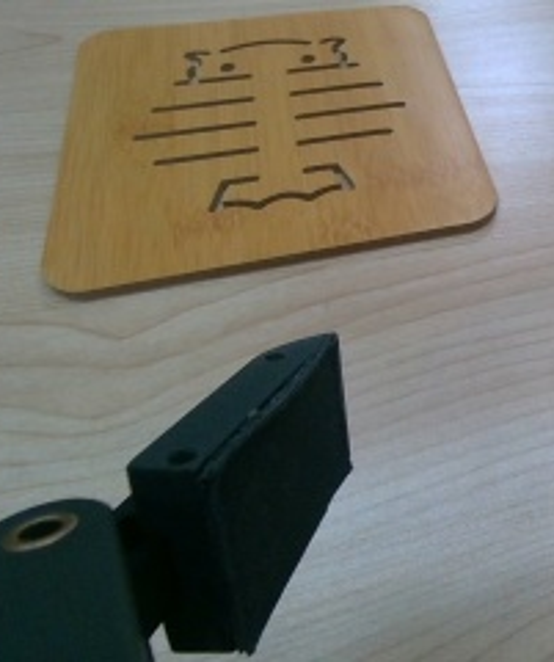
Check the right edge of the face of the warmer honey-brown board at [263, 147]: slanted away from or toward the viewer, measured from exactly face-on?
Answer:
Toward the viewer.
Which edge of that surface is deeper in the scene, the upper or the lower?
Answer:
The upper edge.
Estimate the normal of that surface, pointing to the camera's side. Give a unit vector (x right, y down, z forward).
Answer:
x=-0.27, y=-0.56, z=-0.78
